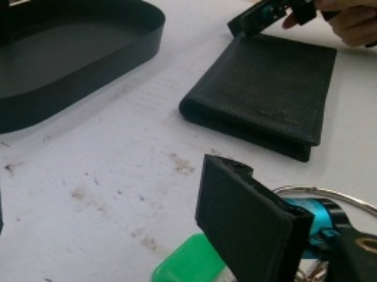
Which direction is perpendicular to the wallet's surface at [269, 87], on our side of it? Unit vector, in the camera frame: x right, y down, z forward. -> [0.27, -0.78, -0.57]
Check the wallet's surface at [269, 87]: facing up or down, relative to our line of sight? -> up
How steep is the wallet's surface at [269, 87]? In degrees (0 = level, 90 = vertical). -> 2°
